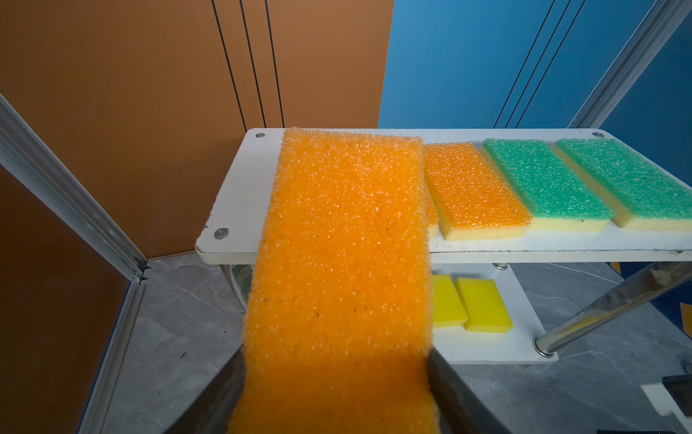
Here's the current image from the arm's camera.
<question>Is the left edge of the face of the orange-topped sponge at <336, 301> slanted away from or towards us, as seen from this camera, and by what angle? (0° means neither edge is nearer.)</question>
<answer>0°</answer>
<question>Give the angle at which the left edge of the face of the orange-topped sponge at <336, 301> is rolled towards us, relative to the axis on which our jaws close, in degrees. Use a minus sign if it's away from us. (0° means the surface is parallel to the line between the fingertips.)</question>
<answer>0</answer>
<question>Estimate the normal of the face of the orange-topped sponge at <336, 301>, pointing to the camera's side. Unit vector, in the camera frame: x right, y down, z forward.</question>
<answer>x=0.04, y=-0.41, z=-0.91</answer>
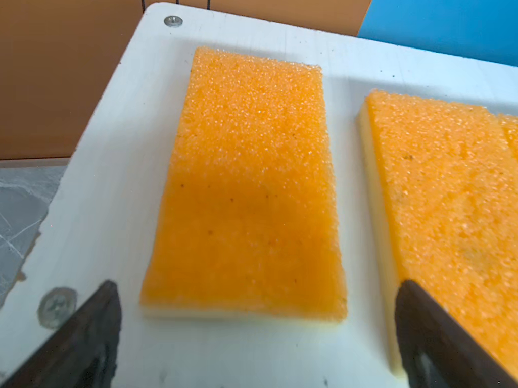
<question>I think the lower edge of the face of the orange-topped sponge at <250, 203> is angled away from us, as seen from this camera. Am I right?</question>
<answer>no</answer>
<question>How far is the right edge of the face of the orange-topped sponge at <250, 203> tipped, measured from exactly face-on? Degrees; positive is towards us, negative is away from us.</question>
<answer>-7</answer>
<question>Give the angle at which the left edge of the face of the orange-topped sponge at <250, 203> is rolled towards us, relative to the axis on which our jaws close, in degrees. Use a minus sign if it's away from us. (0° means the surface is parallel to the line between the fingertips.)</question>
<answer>7</answer>
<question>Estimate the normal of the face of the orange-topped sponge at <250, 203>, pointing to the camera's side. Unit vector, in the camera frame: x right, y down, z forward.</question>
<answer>x=0.13, y=-0.47, z=-0.87</answer>
